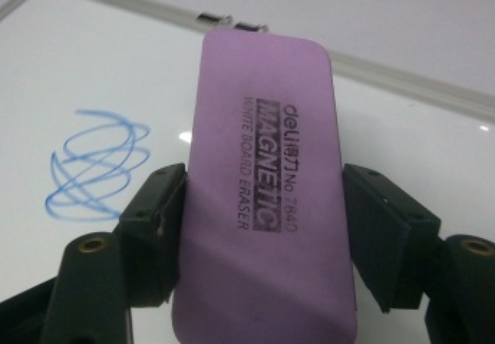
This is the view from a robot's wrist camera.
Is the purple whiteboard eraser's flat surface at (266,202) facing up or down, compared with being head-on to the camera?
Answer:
up
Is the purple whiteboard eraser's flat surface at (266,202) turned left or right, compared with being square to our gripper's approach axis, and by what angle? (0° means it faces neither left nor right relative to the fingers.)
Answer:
right by 3 degrees
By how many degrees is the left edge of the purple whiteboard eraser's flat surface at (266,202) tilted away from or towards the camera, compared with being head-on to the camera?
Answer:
towards by 9 degrees
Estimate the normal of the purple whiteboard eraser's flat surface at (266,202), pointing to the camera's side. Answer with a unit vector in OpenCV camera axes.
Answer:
x=0.09, y=-0.36, z=-0.93
